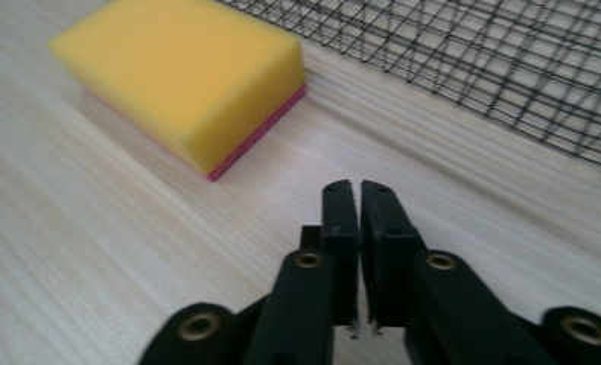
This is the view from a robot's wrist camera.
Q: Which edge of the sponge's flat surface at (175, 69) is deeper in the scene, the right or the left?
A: the left edge
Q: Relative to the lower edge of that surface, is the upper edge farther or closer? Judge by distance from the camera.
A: farther
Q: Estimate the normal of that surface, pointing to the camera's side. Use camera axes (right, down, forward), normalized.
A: [-0.15, -0.47, -0.87]
